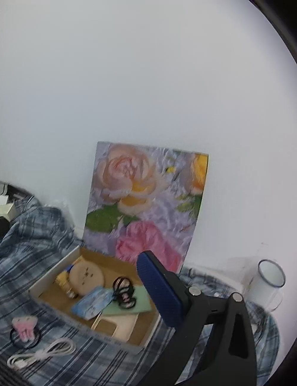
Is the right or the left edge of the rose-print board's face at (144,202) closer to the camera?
right
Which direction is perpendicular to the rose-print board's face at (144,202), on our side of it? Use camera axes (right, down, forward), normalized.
x=-0.25, y=0.01, z=-0.97
